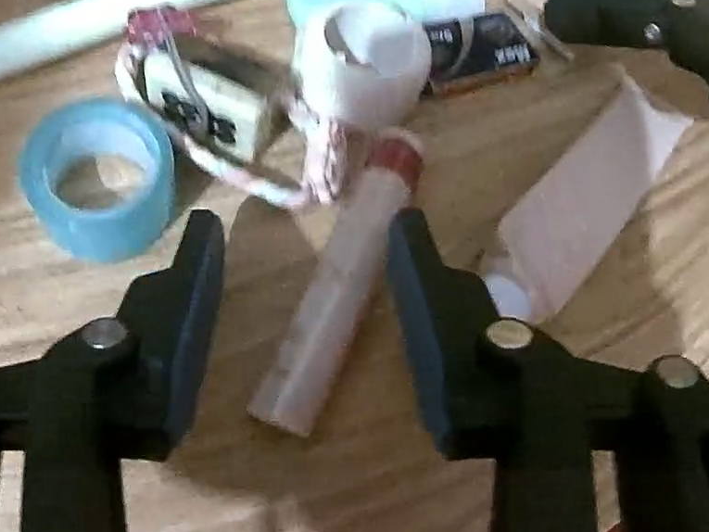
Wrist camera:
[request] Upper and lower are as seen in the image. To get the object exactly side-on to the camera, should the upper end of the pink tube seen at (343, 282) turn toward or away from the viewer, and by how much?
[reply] Turn it toward the viewer by 24°.
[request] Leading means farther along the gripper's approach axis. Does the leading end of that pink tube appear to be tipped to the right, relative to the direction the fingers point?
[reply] Yes.
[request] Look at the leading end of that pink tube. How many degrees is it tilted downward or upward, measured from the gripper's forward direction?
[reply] Upward by 33°.
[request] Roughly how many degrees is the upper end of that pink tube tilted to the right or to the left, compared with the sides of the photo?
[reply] To the right by 23°.
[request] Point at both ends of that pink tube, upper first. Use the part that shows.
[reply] (402, 130) and (278, 430)
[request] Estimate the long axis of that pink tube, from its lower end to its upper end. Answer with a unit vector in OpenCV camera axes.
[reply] x=0.33, y=-0.85, z=0.41
